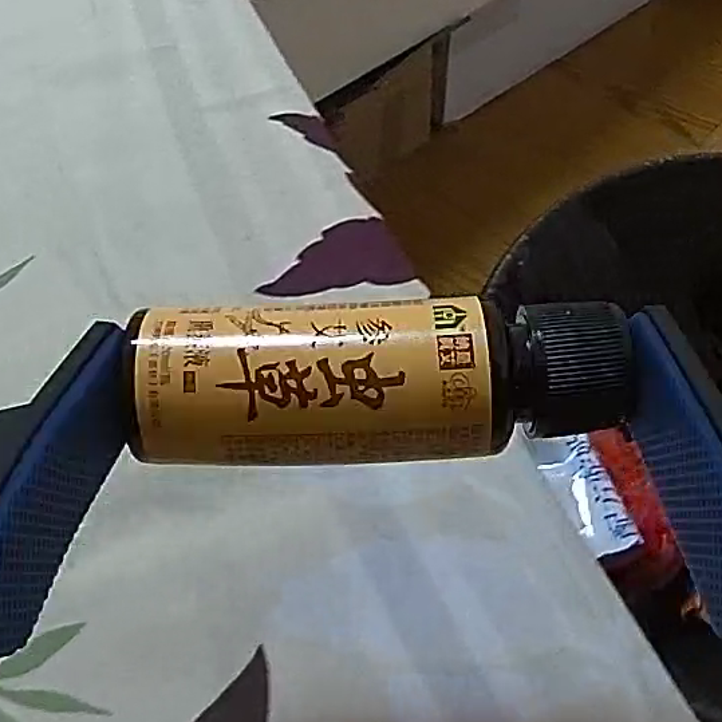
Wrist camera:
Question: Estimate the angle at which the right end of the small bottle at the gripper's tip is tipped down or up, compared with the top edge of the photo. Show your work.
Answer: Ends: right (632, 361); left (121, 390)
Result: 3 degrees up

